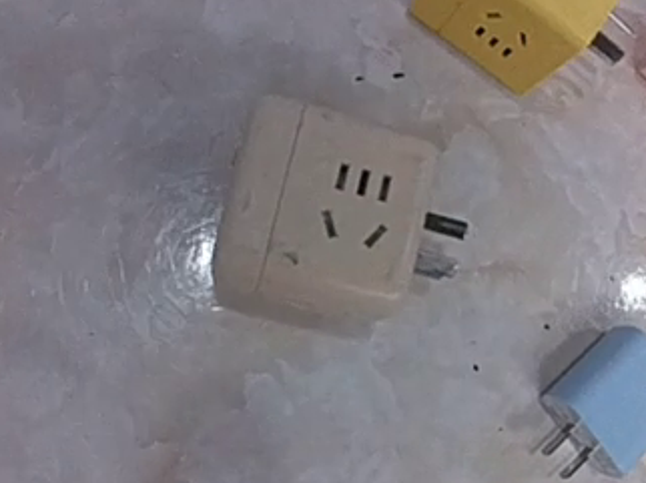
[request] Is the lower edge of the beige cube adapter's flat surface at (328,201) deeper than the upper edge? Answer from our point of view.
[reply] No.
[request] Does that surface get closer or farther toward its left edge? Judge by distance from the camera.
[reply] Closer.
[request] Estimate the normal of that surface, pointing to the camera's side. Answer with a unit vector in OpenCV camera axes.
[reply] x=0.15, y=-0.14, z=-0.98
